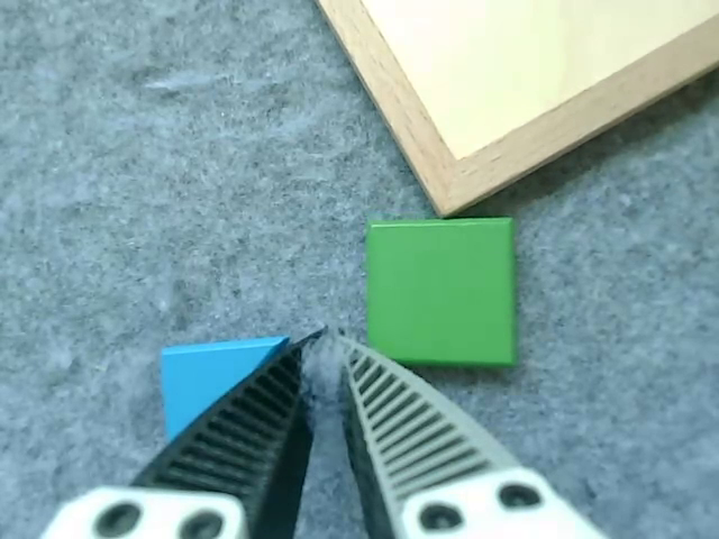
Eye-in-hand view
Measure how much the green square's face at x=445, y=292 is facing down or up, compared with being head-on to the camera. 2° up
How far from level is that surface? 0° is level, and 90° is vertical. 1°
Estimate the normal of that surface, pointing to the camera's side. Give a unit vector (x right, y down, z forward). [-0.18, -0.07, -0.98]
